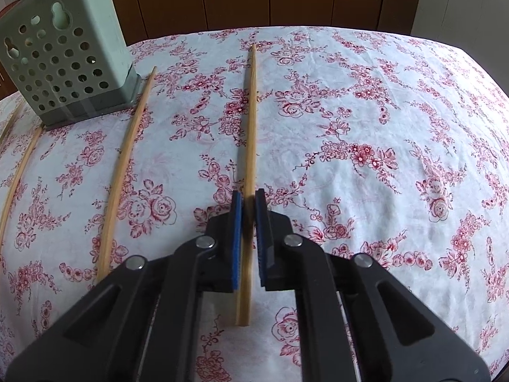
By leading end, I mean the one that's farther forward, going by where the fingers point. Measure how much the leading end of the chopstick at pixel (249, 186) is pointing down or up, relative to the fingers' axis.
36 degrees up
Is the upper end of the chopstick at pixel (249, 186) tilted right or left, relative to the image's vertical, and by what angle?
2 degrees right
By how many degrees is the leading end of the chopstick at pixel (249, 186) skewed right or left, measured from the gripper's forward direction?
3 degrees right
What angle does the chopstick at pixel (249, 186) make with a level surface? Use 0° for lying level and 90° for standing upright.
0 degrees
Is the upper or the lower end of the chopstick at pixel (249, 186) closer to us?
the lower end
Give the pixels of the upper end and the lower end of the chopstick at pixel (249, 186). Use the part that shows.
(254, 43) and (244, 326)
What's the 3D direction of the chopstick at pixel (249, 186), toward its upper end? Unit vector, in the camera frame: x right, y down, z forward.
[0.02, -0.89, 0.46]
